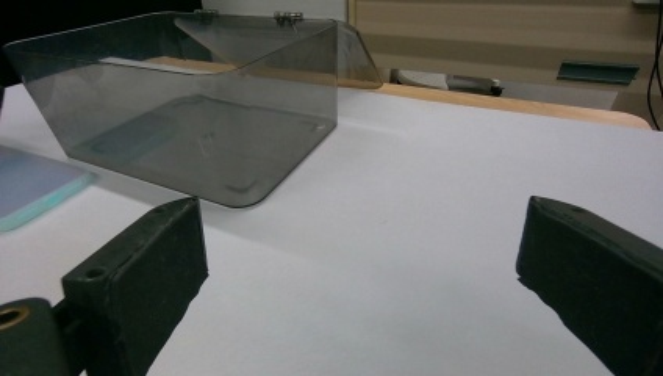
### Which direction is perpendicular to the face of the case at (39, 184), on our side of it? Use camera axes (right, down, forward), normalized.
x=-0.03, y=-0.81, z=-0.59

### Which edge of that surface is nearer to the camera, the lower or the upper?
Lower.

